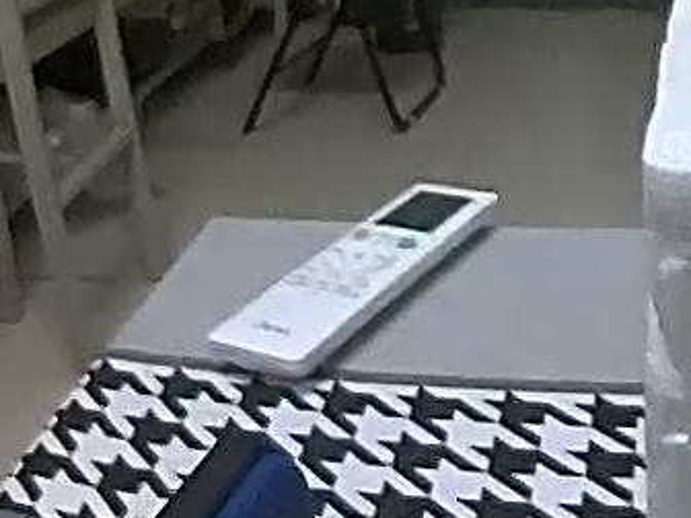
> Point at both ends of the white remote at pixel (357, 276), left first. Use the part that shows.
(230, 373) and (487, 180)
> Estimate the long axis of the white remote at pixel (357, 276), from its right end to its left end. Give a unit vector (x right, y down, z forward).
[-0.55, 0.39, -0.74]
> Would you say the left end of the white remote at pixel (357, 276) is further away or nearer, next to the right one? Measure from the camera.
Nearer
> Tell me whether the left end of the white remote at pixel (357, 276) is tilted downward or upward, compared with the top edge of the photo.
Downward
